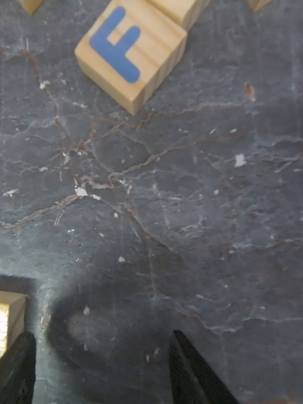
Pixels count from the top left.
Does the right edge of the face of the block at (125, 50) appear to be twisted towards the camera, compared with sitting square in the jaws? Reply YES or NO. YES
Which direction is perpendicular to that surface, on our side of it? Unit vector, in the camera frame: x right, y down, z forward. x=0.01, y=-0.05, z=-1.00
